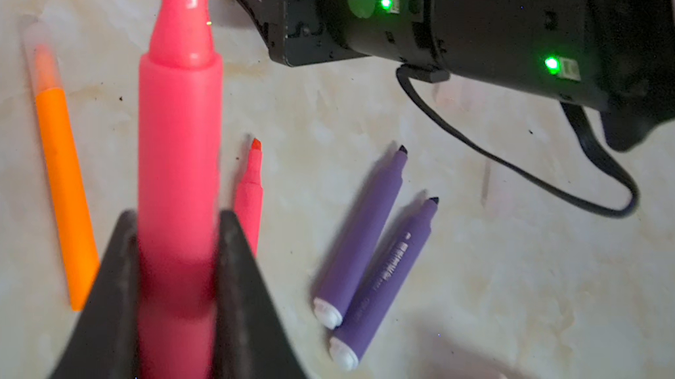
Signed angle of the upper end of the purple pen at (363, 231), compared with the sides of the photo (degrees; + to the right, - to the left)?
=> 24
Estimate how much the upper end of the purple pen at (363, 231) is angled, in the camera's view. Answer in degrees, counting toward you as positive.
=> -31
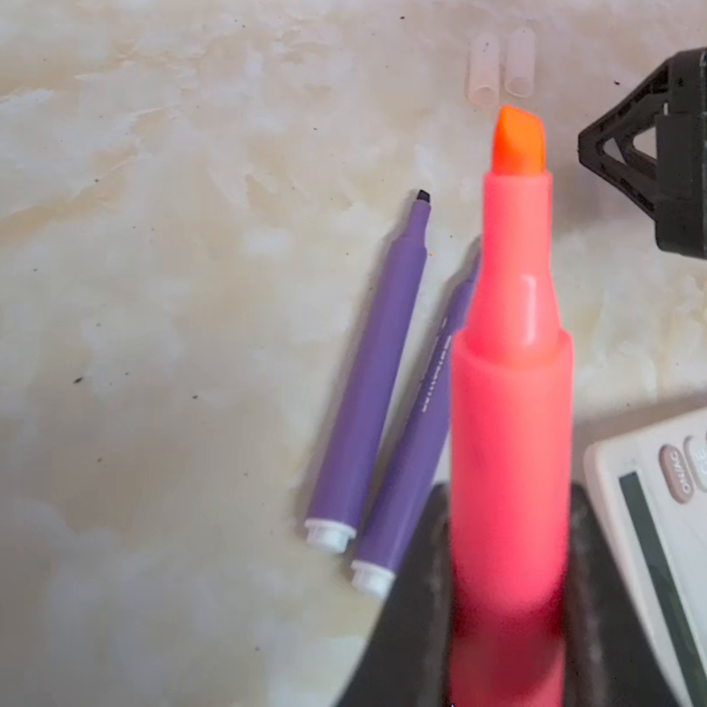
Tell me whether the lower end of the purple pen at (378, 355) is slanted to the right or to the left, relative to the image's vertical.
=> Left.
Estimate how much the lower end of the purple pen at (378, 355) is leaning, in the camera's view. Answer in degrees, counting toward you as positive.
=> 22
